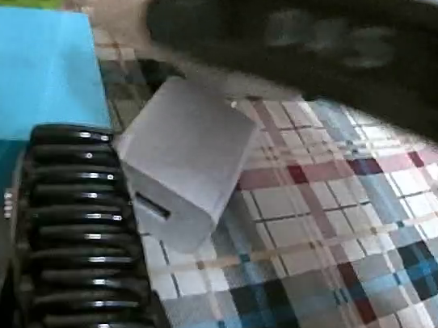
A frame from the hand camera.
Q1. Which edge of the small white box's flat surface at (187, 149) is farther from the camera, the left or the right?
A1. The right edge.

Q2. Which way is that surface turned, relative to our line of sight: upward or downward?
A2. Upward.

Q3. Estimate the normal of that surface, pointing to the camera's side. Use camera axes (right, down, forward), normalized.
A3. (0.44, -0.62, -0.65)

